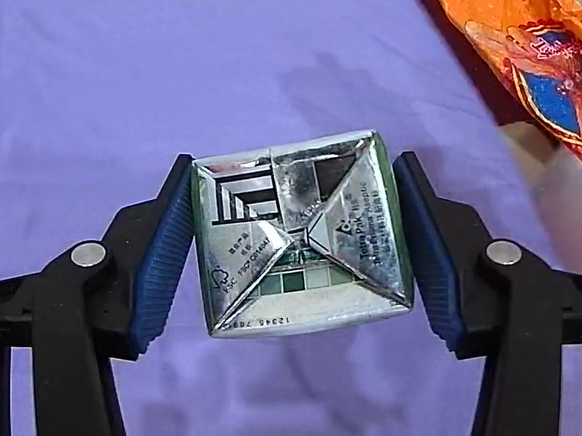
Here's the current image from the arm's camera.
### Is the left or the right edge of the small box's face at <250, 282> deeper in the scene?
left

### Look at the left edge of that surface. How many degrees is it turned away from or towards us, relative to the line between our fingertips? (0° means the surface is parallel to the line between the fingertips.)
away by 11°

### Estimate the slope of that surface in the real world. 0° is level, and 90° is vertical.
25°

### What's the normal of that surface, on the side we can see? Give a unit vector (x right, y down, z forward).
(-0.18, -0.16, -0.97)

